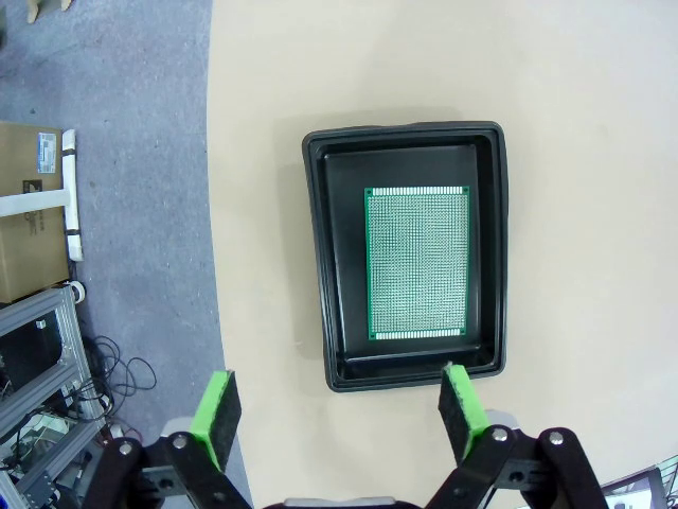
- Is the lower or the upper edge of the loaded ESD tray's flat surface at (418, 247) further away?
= the lower edge
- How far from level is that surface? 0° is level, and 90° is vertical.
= 1°
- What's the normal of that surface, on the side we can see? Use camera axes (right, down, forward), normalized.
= (-0.04, 0.21, -0.98)
